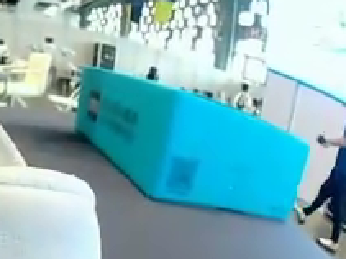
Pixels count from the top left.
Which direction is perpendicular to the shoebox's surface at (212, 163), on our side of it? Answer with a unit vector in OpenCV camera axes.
(0.50, 0.26, -0.82)
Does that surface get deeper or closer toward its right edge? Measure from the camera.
deeper
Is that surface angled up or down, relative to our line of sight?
down
